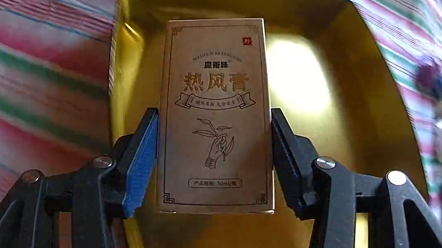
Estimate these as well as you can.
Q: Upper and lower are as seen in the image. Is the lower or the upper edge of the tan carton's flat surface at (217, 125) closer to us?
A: Lower
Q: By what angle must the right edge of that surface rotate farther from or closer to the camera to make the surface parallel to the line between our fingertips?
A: Turn it farther from the camera by 3°
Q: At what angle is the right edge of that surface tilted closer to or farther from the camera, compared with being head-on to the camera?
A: Closer by 1°
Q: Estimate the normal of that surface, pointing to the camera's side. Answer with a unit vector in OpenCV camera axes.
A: x=-0.01, y=-0.19, z=-0.98
